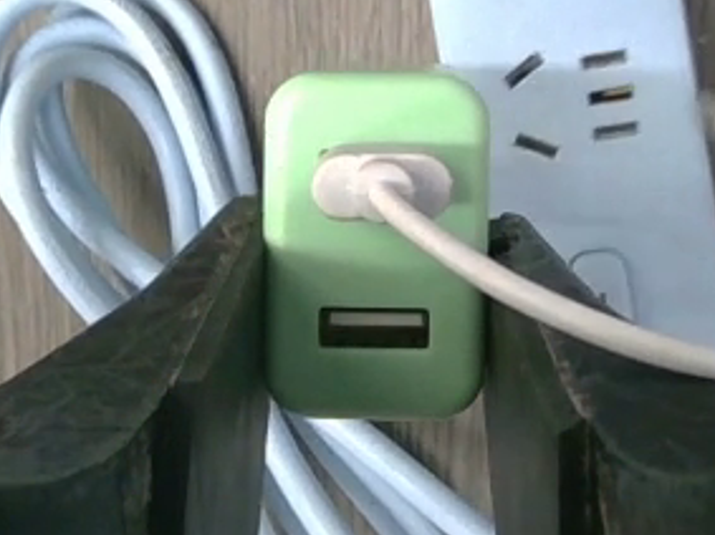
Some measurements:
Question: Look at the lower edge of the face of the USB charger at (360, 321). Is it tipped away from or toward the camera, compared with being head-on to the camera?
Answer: Away from the camera

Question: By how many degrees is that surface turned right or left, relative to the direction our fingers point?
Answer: Left by 3°

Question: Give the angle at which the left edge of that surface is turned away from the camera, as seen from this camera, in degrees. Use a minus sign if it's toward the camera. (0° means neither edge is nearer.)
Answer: 4

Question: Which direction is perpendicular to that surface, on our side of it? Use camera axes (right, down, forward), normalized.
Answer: x=-0.07, y=0.29, z=-0.96

